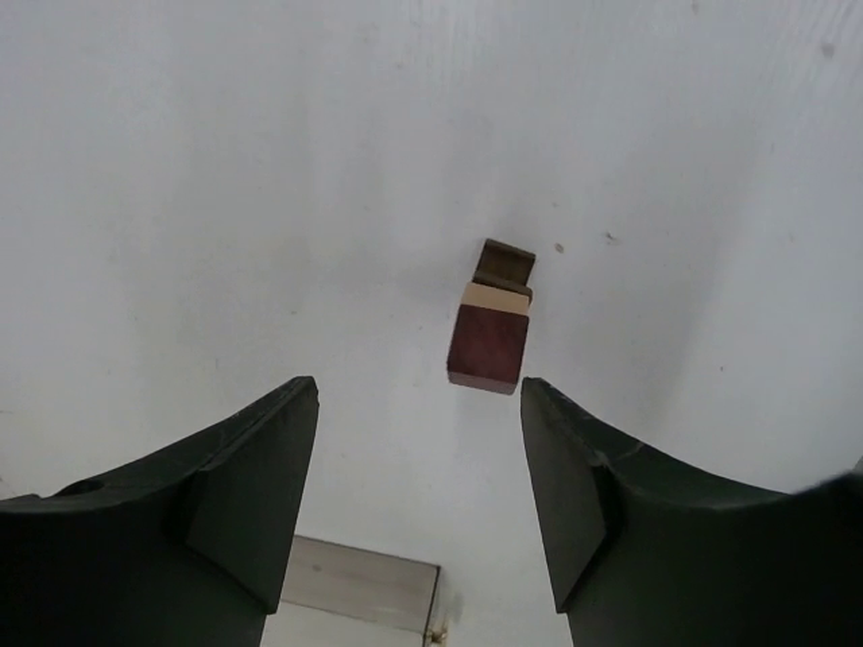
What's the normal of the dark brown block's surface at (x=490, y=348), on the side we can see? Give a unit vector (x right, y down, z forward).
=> (-0.01, -0.10, -0.99)
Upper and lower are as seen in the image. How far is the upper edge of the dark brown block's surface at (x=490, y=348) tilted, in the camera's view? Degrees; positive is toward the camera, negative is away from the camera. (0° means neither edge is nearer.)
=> -3
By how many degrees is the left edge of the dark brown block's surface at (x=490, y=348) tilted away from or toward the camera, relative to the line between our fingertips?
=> 0°
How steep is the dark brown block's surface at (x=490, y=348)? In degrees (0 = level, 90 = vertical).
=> 35°
